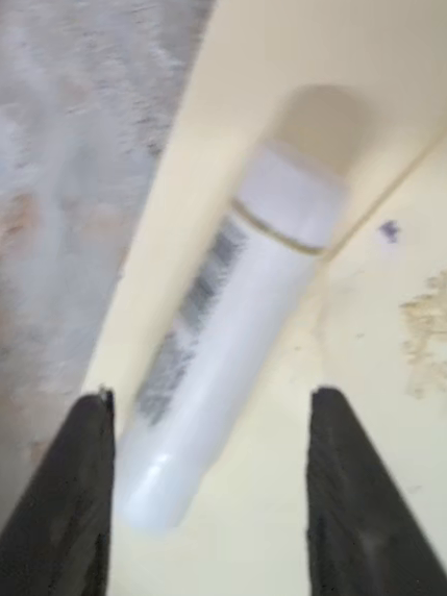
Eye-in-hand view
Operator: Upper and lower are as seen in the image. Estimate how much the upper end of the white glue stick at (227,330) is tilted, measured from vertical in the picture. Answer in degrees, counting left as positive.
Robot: -27
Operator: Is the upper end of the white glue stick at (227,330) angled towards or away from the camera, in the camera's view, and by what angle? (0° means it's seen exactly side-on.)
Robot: 26° towards the camera
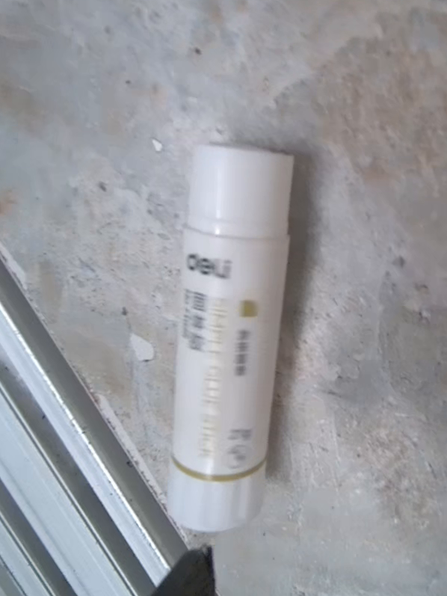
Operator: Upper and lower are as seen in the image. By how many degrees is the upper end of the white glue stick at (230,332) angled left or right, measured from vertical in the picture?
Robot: 4° right
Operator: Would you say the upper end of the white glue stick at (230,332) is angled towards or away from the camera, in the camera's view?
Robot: towards the camera
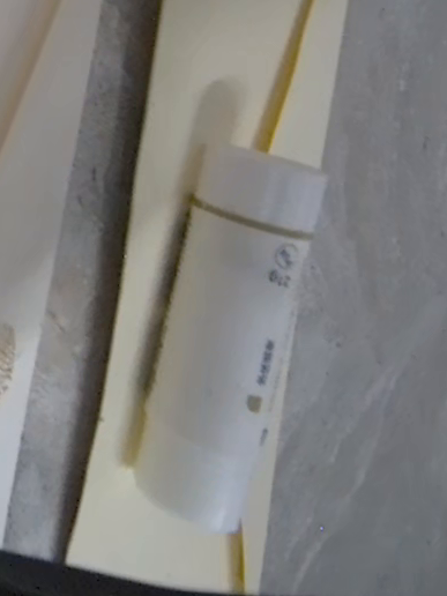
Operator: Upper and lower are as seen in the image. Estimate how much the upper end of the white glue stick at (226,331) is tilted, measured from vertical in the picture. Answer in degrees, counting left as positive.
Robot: -12
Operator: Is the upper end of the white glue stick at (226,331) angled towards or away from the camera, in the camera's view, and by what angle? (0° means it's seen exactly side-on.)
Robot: 15° towards the camera
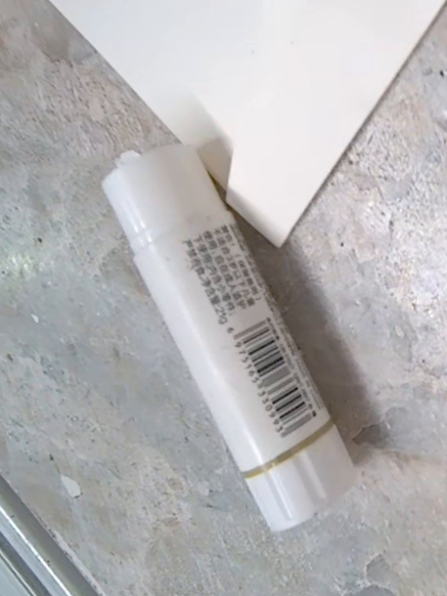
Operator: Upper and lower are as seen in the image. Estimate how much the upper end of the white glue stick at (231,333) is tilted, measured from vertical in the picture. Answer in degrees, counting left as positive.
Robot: 27
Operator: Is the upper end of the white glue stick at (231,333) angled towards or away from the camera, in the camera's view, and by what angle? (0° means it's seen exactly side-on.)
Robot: 2° away from the camera
